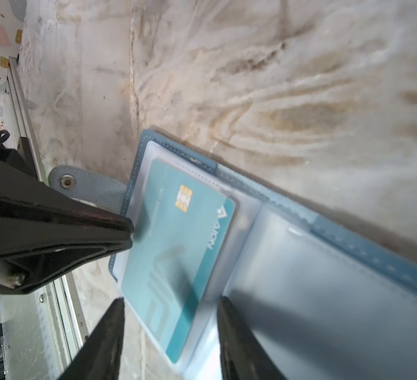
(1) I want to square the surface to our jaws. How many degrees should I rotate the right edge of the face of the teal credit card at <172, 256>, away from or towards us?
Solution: turn it away from us by 46 degrees
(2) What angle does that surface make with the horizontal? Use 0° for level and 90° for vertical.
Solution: 1 degree
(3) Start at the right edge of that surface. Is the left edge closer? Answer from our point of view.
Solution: no
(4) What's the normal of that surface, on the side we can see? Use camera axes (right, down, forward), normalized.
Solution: [-0.57, 0.00, -0.82]
